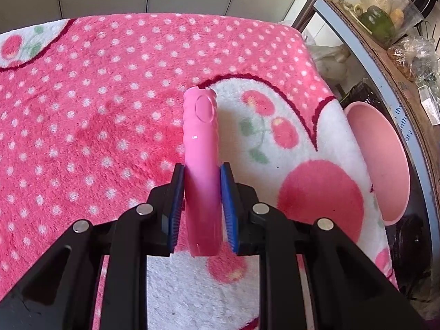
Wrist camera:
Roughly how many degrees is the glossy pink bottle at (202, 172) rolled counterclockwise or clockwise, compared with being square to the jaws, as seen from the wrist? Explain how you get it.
Ends: upper (199, 86); lower (205, 256)
Axis, lower to upper (right, down, forward): (-0.06, -0.97, 0.23)
Fingers: (-0.08, -0.47, 0.88)
Result: 3° counterclockwise.
